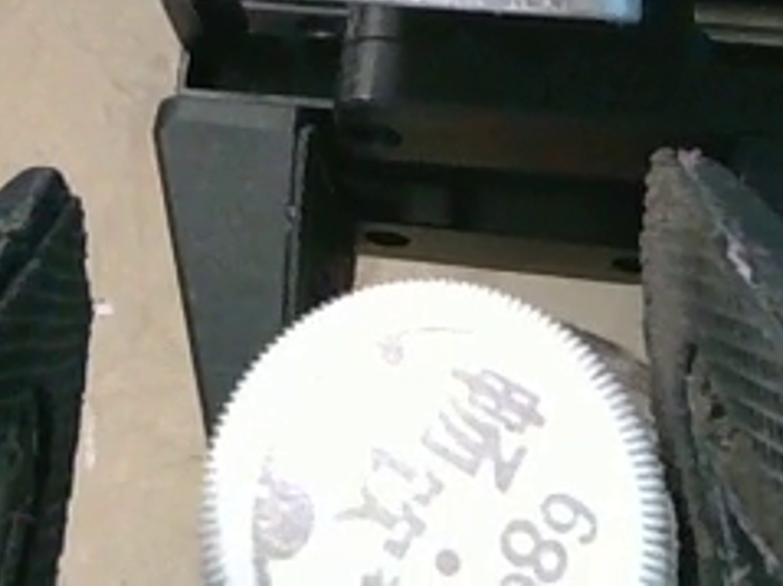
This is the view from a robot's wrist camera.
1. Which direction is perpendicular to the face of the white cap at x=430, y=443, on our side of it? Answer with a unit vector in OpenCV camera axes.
(-0.06, -0.27, -0.96)
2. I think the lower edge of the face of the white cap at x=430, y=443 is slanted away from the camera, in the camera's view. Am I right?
nope
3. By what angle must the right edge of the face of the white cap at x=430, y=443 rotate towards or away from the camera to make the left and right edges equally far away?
turn it 2 degrees away from the camera
